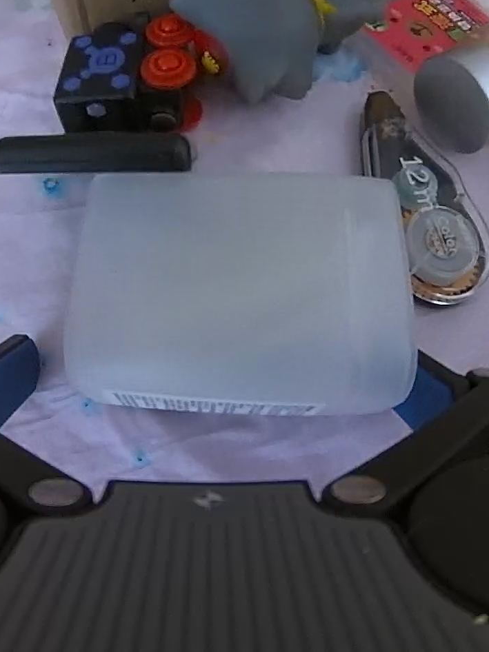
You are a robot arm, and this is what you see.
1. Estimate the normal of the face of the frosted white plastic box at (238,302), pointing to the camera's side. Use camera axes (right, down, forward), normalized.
(-0.03, -0.22, -0.98)
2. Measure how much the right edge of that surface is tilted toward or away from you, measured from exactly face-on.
Toward by 2°
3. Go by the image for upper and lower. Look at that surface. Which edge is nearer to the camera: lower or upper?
Lower
